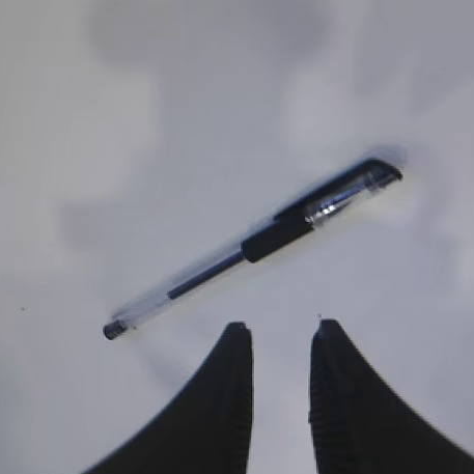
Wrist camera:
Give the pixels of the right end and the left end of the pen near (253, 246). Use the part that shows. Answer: (394, 162) and (104, 335)
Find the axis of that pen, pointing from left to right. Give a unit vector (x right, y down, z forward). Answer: x=0.73, y=-0.45, z=-0.51
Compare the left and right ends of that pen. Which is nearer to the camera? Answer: the right end
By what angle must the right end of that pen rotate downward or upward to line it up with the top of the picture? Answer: turn it downward by 31°
